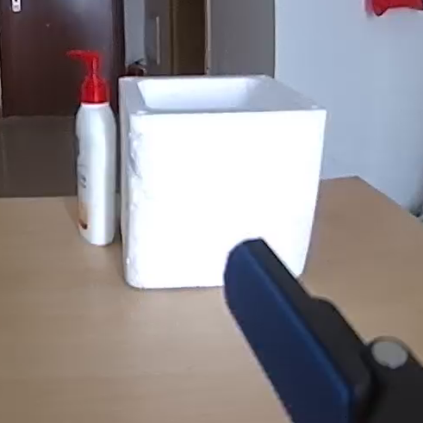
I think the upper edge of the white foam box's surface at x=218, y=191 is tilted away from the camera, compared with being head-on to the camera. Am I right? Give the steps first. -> Normal (right, down, forward): x=0.20, y=0.42, z=-0.89
Result: No
